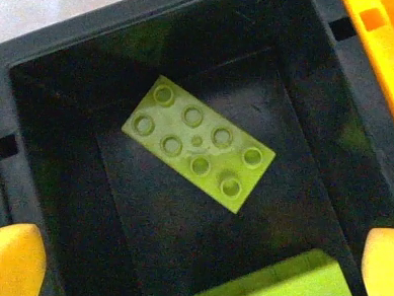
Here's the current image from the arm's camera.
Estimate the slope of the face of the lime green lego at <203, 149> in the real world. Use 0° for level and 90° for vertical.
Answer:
2 degrees
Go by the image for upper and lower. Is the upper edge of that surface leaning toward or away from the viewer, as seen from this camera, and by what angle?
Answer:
4 degrees away from the viewer
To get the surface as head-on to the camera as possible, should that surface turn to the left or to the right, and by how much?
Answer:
turn it 3 degrees to the right
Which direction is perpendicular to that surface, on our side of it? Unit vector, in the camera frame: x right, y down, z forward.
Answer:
[-0.06, -0.08, -1.00]
